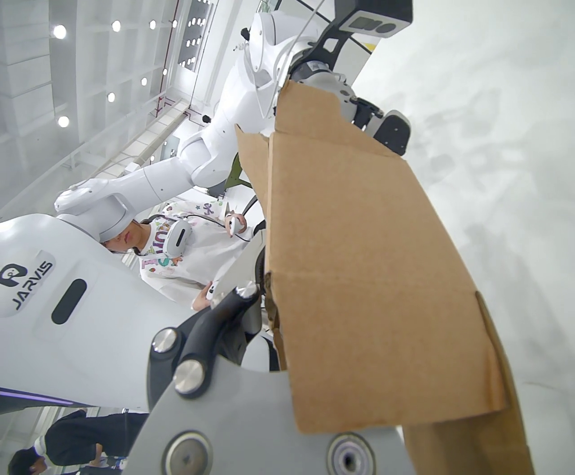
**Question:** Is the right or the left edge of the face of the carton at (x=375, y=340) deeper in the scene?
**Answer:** Right.

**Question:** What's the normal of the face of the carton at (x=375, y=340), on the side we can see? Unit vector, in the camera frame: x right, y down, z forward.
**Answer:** x=0.07, y=-0.37, z=-0.92

